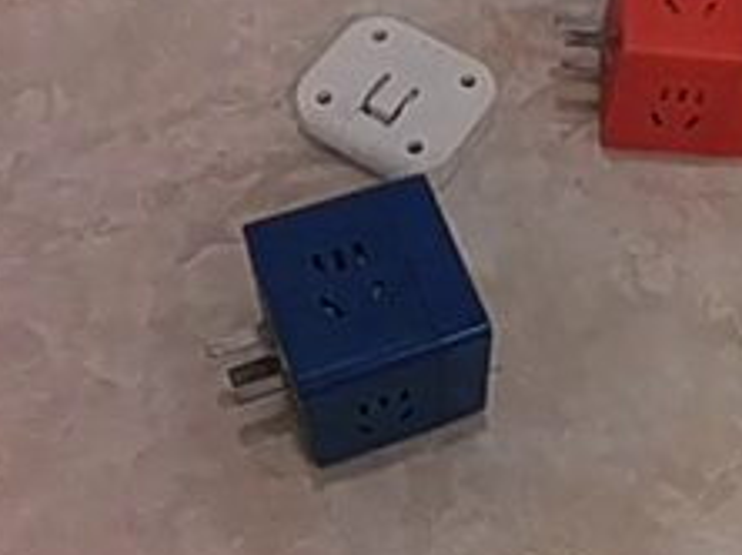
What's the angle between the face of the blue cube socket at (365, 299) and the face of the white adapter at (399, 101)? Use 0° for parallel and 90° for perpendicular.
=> 1 degree
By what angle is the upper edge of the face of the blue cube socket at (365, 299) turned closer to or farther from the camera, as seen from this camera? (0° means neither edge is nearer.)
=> farther by 28 degrees
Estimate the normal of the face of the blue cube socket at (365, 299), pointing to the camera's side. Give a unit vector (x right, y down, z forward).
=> (-0.03, -0.49, -0.87)
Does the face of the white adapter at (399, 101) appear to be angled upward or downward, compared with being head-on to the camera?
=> up
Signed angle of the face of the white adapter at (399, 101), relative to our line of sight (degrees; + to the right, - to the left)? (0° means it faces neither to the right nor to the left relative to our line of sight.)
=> -1
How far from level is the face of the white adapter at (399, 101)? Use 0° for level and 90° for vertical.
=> 1 degree
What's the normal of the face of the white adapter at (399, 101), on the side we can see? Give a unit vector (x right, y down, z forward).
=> (-0.04, -0.49, -0.87)
